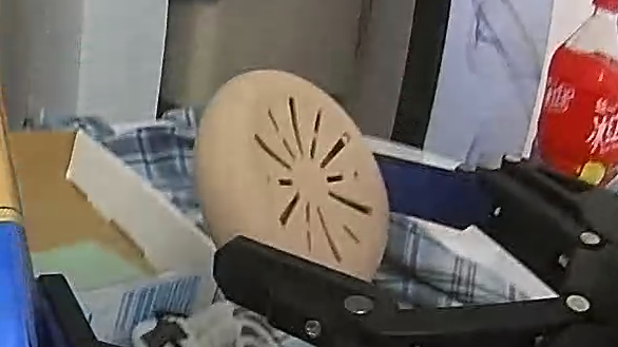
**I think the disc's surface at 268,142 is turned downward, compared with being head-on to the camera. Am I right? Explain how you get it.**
Normal (right, down, forward): [0.70, -0.39, -0.61]
Result: No.

